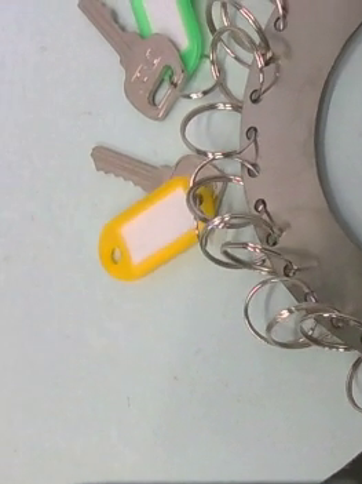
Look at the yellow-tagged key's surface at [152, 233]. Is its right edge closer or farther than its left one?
closer

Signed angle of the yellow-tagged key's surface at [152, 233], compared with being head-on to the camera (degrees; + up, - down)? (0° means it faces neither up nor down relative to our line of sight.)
6

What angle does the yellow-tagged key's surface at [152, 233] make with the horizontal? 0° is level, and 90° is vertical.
5°

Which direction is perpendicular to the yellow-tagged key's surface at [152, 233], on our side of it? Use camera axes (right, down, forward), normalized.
[-0.54, -0.08, -0.84]

